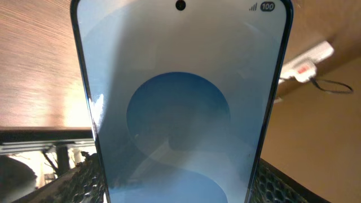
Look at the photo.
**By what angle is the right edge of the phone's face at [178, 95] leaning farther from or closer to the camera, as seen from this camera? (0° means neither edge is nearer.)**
closer to the camera by 1 degree

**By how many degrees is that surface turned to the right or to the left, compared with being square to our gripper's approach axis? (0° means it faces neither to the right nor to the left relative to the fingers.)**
0 degrees

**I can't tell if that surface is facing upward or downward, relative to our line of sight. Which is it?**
downward

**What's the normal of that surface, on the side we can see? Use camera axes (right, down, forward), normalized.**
x=-0.01, y=0.37, z=-0.93

